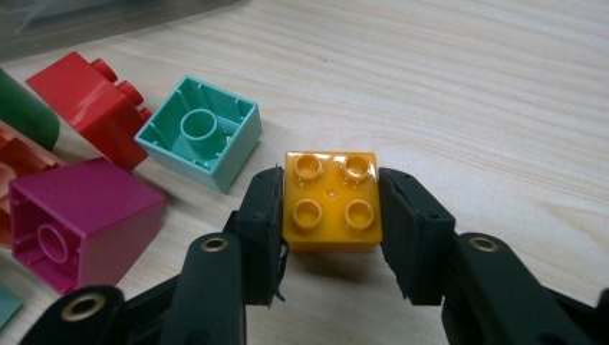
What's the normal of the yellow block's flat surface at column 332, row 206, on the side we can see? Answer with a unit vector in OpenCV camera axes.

x=-0.02, y=-0.41, z=-0.91

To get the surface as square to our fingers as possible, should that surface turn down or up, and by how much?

Turn it down by 42°.

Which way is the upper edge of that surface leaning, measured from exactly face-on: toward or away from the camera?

Away from the camera.

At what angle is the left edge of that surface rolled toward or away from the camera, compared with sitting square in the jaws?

Away from the camera by 2°.

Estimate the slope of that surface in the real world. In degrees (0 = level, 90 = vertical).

2°.

